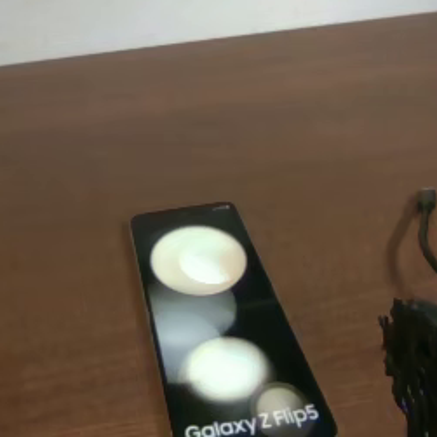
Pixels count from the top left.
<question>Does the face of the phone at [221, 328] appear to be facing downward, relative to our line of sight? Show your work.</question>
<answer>Normal (right, down, forward): [0.03, -0.75, -0.66]
Result: No.</answer>
